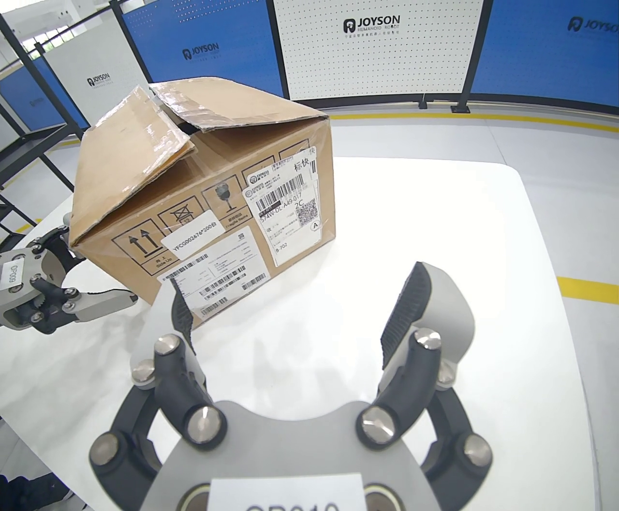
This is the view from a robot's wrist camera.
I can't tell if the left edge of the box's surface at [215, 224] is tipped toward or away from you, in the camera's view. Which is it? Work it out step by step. Normal (right, down, forward): (0.55, 0.60, -0.58)
Result: toward
